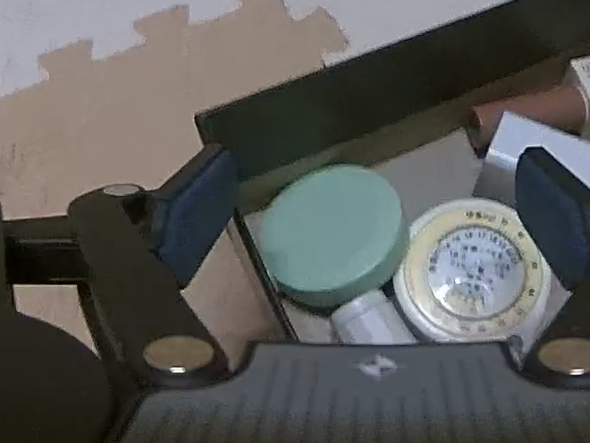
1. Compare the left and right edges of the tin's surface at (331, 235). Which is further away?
Left
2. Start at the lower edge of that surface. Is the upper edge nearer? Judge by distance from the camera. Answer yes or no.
No
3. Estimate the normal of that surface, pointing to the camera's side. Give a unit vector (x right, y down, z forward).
(-0.22, -0.45, -0.86)
